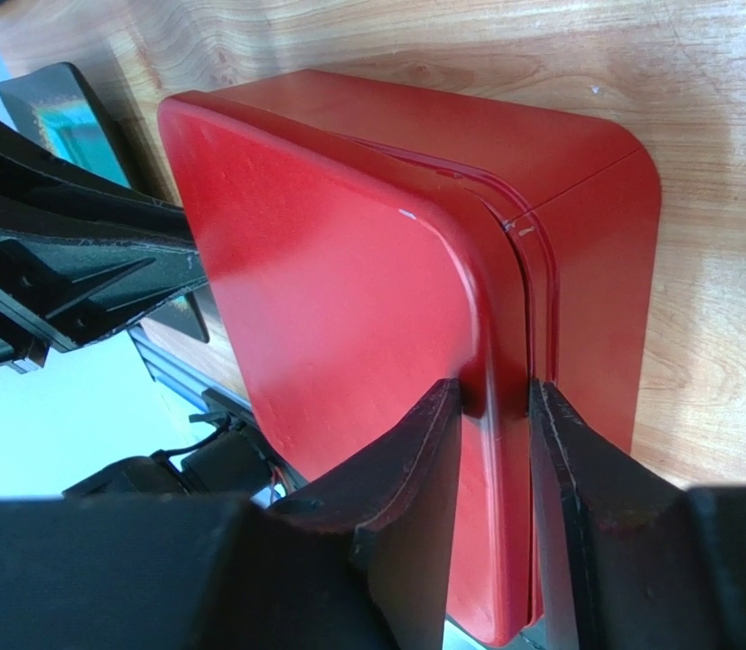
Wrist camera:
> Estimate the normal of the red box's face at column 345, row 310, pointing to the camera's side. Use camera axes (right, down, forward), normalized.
[-0.80, 0.43, -0.42]
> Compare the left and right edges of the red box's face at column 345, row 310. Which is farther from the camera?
Left.
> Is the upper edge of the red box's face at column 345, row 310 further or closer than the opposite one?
Closer.
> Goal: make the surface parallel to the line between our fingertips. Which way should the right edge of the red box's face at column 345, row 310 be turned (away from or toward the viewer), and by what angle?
Turn it 44 degrees away from the viewer.
